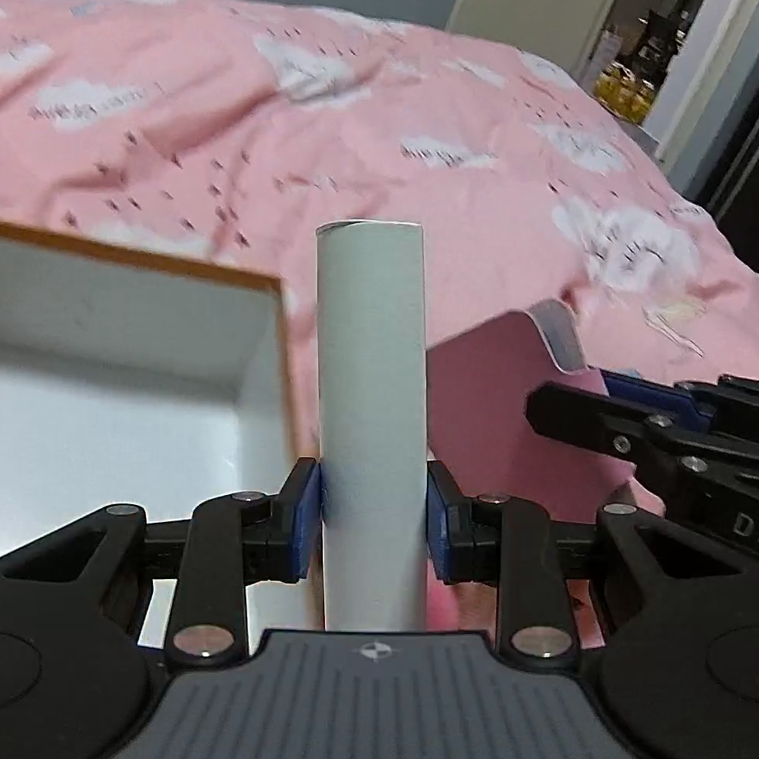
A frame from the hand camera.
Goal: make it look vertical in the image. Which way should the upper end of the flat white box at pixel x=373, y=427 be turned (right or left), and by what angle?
Turn it 2° right
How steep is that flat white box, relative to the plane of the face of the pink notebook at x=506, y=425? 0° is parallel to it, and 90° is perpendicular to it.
8°
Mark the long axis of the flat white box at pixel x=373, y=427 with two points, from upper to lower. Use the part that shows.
x=367, y=220 and x=380, y=632
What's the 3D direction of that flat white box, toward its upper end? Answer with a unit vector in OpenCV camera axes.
[-0.03, -1.00, -0.01]
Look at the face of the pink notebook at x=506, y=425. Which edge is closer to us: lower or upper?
The upper edge
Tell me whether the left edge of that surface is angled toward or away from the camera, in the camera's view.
Away from the camera
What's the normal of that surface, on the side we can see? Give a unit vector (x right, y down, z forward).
[-0.63, 0.16, -0.76]
